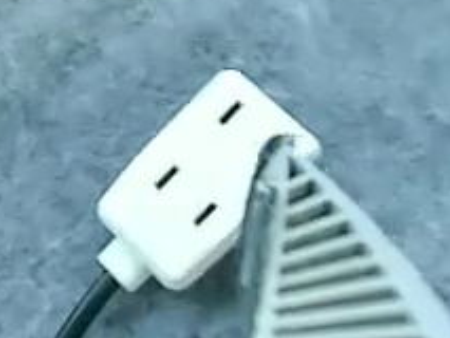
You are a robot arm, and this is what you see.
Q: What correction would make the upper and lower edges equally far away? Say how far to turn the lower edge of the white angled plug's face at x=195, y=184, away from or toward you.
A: Turn it 8 degrees away from me.
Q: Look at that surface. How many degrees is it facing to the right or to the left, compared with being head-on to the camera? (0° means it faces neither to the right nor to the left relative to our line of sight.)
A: 2 degrees left.
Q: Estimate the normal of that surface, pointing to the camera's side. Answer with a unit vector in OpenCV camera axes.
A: [-0.01, -0.16, -0.99]
